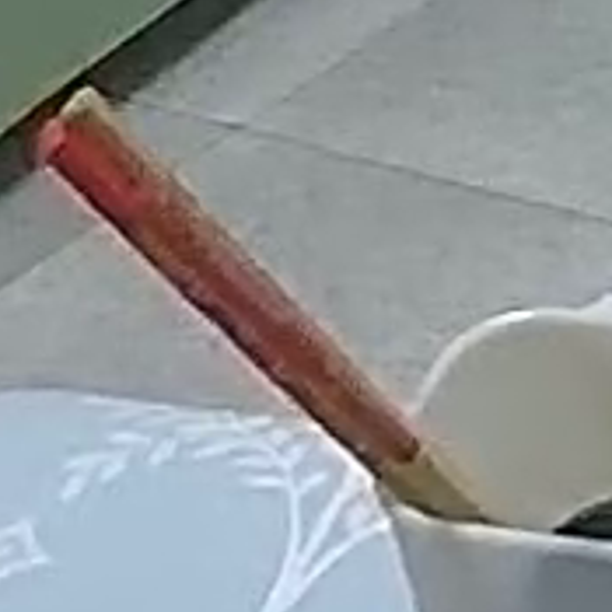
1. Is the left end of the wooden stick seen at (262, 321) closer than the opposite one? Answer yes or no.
Yes.
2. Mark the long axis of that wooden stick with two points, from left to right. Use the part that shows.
(53, 111) and (475, 528)
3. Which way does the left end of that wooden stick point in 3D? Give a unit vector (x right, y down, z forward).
(-0.62, -0.62, -0.48)
